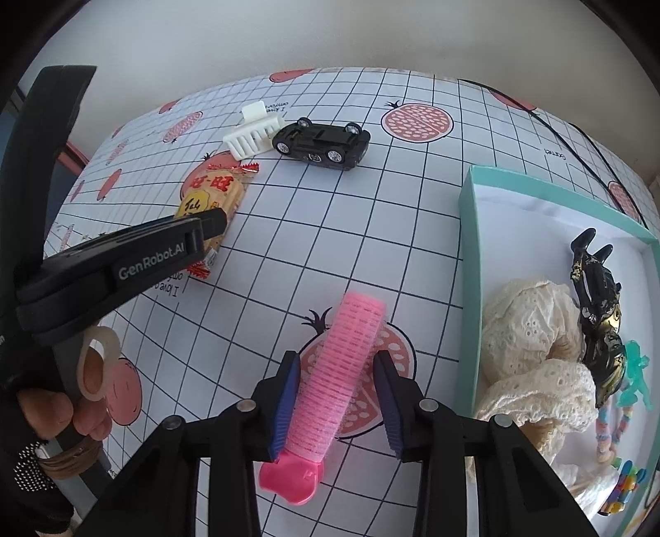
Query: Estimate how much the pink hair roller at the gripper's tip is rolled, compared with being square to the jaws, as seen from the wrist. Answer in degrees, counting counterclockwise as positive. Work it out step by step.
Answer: Ends: upper column 366, row 295; lower column 283, row 500
Axis, lower to upper (right, down, forward): [0.37, -0.84, 0.39]
Fingers: [0.02, -0.17, 0.99]
Result: -25
